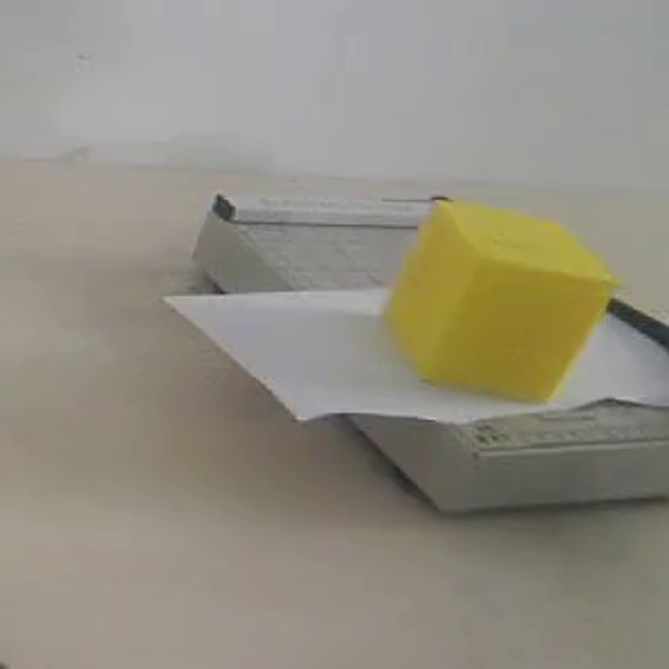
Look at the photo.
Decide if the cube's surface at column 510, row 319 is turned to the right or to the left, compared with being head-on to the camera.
to the right
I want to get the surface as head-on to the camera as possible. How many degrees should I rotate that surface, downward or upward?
turn it 31° upward
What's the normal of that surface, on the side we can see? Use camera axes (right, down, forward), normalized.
x=0.26, y=0.48, z=-0.84
